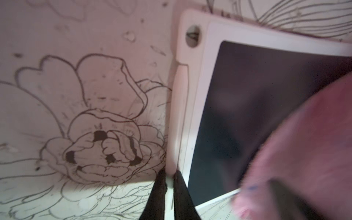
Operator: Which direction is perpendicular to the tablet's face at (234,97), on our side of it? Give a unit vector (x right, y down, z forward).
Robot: [0.34, 0.47, -0.82]
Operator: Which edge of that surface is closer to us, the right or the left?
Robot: Left
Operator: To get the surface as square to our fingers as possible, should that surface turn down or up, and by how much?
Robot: Turn it 2° up
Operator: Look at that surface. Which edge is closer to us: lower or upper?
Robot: Upper
